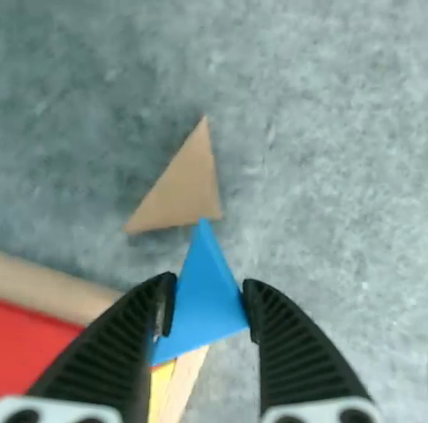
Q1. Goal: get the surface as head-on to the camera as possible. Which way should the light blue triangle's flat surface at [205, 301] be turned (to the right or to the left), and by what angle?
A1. turn it 6 degrees right

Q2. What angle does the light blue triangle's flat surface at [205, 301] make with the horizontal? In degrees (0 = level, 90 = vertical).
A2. 11 degrees

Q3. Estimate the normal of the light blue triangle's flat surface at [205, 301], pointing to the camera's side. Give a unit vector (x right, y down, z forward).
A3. x=-0.08, y=0.01, z=-1.00

